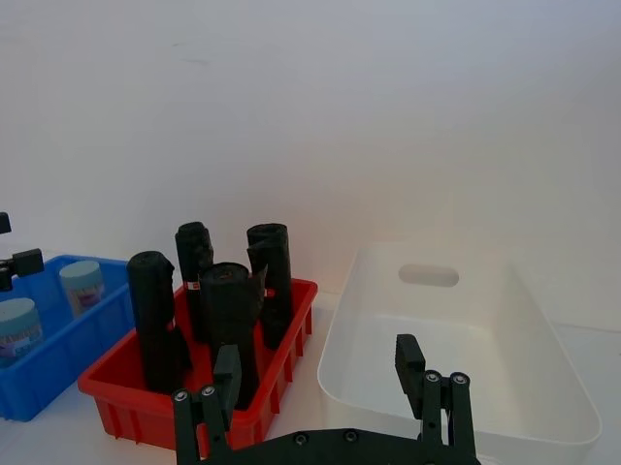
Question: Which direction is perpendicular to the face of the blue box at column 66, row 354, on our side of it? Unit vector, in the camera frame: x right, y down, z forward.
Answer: x=0.96, y=0.16, z=-0.21

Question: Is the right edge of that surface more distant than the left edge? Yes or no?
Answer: yes

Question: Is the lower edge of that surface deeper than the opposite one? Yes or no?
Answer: yes

